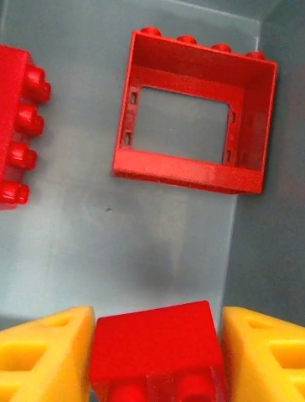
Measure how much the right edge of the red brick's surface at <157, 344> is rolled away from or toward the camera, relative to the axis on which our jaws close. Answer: toward the camera by 8 deg
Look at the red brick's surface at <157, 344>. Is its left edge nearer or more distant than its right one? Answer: more distant
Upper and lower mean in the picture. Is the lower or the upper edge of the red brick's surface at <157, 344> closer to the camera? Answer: the lower edge
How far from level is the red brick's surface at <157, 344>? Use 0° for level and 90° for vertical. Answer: 62 deg
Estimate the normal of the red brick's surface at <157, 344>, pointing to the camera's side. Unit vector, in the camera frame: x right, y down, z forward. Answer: x=-0.16, y=-0.85, z=-0.51
